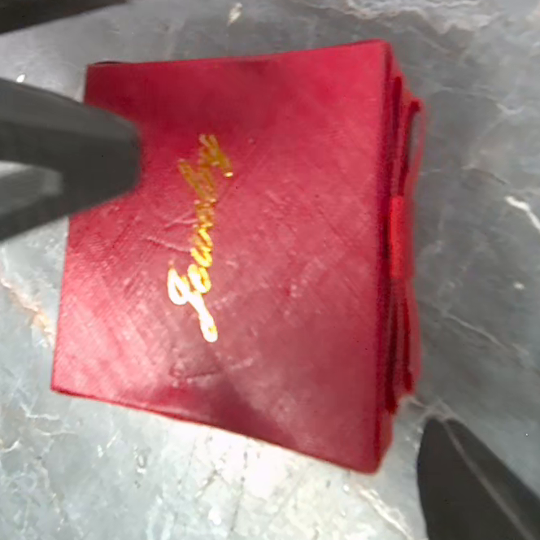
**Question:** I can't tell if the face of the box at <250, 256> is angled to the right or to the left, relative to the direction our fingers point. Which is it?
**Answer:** left

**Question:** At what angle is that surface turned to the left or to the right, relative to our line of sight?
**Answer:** 20° left

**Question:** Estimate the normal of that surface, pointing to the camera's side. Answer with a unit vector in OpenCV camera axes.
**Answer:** x=-0.31, y=0.02, z=-0.95

